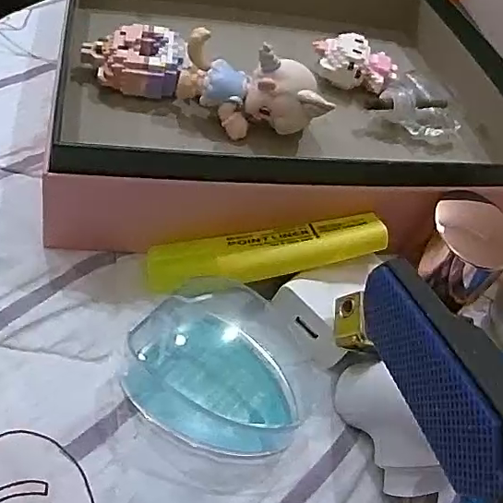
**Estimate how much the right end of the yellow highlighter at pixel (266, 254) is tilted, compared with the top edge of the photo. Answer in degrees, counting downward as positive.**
-9

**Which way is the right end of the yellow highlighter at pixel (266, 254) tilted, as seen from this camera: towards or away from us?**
Away

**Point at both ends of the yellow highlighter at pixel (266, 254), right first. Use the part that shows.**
(388, 232) and (143, 270)

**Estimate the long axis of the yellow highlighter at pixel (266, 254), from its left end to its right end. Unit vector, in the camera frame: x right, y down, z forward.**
(0.98, -0.13, 0.13)

